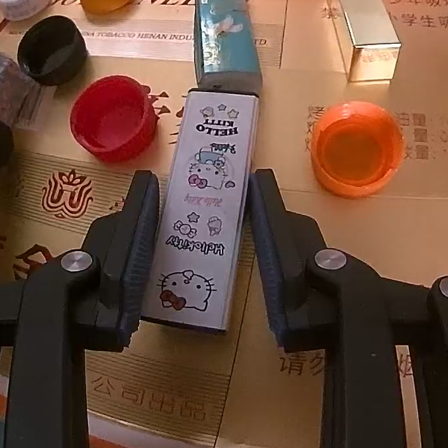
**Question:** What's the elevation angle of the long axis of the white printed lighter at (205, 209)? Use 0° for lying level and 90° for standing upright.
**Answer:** 2°

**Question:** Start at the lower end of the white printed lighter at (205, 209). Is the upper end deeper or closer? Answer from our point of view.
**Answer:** Deeper

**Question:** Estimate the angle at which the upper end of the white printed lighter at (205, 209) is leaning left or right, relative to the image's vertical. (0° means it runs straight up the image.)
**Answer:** Right by 10°

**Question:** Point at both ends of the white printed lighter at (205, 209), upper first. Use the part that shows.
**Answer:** (225, 90) and (185, 327)

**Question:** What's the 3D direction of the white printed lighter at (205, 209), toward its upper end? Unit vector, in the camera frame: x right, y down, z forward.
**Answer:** (0.14, -0.95, 0.28)

